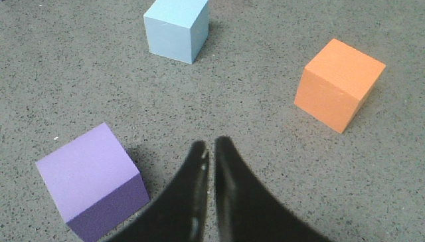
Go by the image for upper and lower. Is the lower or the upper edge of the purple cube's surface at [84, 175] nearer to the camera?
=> lower
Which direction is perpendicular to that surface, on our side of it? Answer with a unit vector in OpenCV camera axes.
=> [0.02, -0.52, -0.85]
